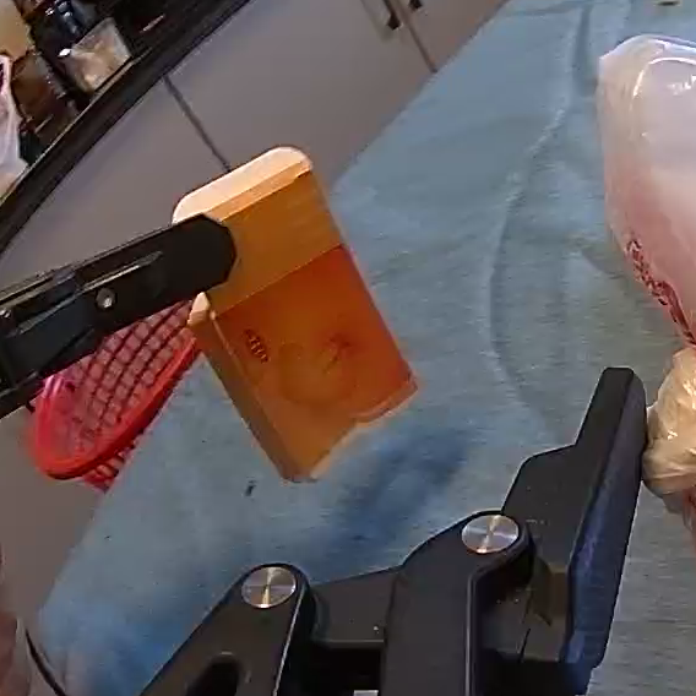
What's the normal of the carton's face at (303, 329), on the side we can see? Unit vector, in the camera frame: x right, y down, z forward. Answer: (0.25, 0.37, -0.89)
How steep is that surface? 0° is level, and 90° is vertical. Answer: 83 deg
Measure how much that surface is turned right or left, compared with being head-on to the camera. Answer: 12 deg right
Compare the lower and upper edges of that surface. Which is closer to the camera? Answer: Upper
